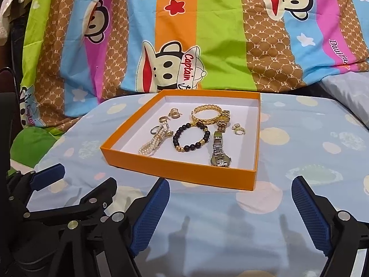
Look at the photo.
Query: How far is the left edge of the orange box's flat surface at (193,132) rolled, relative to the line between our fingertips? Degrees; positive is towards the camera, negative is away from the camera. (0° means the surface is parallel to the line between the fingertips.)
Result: -1
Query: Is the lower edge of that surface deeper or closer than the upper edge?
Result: Closer.
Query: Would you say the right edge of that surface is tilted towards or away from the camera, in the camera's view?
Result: Towards the camera.
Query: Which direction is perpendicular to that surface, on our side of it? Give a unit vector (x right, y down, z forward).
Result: (-0.16, -0.80, -0.58)
